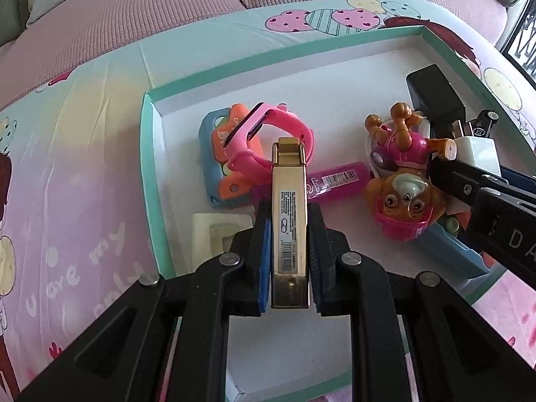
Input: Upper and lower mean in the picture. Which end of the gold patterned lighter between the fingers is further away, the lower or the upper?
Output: upper
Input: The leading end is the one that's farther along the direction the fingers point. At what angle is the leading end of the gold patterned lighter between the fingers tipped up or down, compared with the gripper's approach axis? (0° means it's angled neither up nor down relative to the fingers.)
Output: 44° up
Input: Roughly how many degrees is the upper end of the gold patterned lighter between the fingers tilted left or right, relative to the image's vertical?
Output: 1° left
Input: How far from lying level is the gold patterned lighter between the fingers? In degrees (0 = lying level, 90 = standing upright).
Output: 2°
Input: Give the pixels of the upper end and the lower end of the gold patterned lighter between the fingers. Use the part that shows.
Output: x=287, y=137 and x=290, y=308
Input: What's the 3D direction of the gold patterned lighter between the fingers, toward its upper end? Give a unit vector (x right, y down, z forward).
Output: (0.02, -0.95, 0.31)
